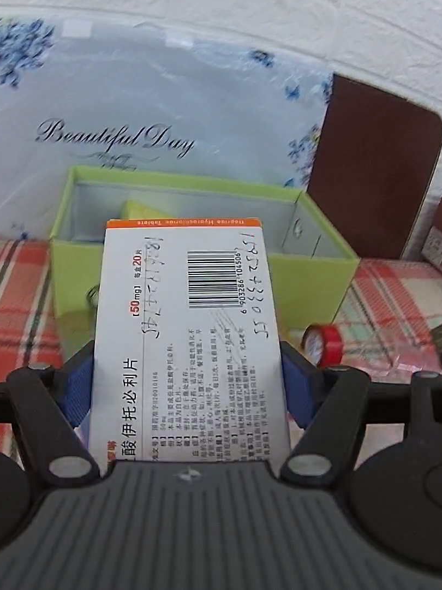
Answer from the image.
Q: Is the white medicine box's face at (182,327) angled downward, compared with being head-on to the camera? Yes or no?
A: no
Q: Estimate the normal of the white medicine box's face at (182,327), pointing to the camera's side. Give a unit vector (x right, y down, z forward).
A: [0.07, -0.50, -0.86]
